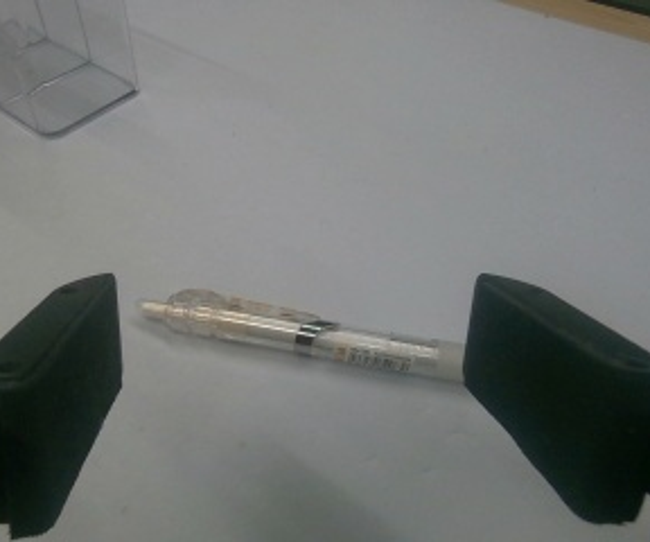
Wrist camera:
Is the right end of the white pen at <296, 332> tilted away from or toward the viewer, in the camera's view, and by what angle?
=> toward the viewer by 2°
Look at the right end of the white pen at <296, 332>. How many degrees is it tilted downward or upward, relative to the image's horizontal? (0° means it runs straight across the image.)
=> downward by 12°
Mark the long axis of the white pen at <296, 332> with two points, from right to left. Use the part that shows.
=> <463, 367> and <141, 300>
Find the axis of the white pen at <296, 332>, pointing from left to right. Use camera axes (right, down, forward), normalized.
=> (0.98, 0.19, 0.00)
